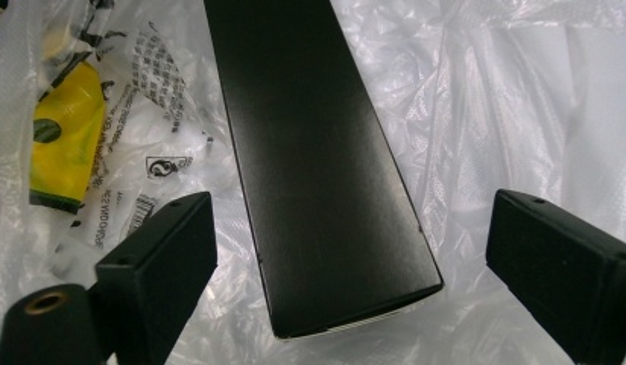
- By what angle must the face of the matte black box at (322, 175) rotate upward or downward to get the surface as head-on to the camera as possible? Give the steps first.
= Normal (right, down, forward): [-0.07, -0.36, -0.93]
Result: Turn it 22 deg downward.
